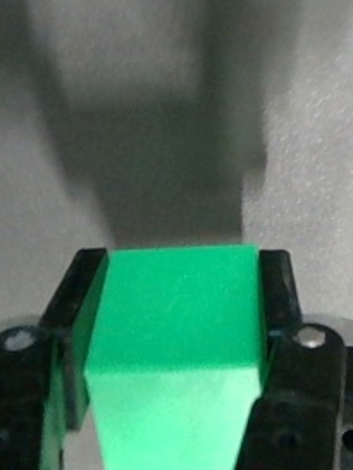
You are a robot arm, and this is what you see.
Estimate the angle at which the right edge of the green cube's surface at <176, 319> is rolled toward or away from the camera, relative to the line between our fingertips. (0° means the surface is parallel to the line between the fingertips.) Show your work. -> Normal (right, down, forward): x=-0.06, y=-0.73, z=-0.68
Line between the fingertips: x=1.00, y=-0.01, z=-0.08
Result: 0°
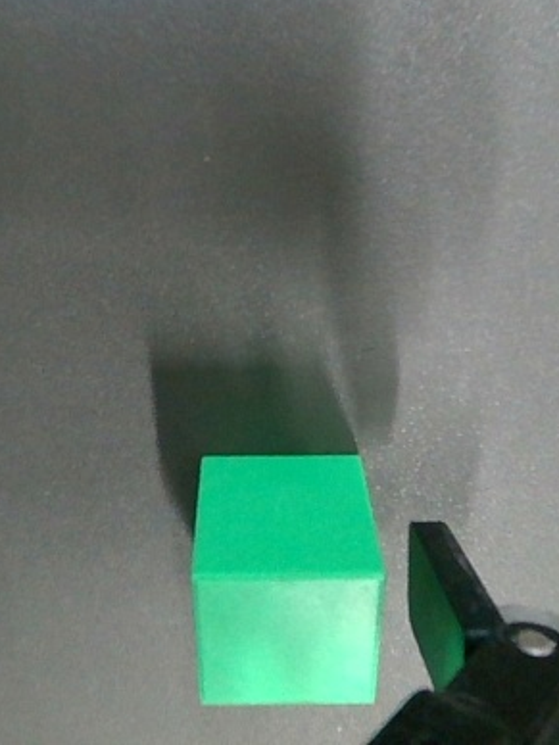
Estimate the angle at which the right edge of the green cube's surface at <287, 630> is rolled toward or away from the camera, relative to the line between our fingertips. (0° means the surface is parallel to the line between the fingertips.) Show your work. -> Normal (right, down, forward): x=0.04, y=0.44, z=-0.90
Line between the fingertips: x=1.00, y=-0.02, z=0.05
Result: toward the camera by 1°
